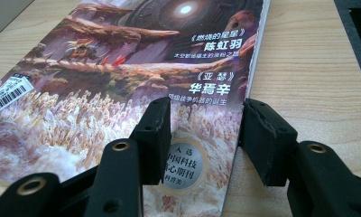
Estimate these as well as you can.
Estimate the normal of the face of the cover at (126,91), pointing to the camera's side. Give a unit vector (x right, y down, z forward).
(-0.23, -0.52, -0.82)
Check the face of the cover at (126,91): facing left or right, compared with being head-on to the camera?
left
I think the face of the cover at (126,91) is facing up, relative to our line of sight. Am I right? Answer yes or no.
yes
